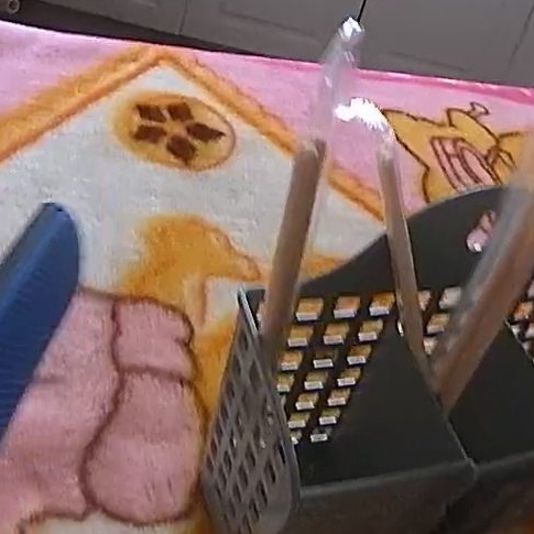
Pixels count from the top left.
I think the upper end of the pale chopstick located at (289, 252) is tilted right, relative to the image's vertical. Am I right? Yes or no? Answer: Yes
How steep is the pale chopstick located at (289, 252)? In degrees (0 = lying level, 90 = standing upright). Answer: 80°
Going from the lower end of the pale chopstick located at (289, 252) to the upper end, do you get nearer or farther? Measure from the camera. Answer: Nearer
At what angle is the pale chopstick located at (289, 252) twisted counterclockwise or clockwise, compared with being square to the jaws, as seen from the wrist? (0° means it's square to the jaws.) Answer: 9° clockwise
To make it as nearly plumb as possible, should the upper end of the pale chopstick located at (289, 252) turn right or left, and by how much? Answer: Turn it 7° right
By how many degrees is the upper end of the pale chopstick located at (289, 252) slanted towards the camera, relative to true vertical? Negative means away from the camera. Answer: -7
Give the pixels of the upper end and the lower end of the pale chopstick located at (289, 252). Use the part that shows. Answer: (311, 138) and (267, 366)
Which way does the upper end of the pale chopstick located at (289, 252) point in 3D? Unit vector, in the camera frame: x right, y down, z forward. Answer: [0.14, -0.80, -0.58]
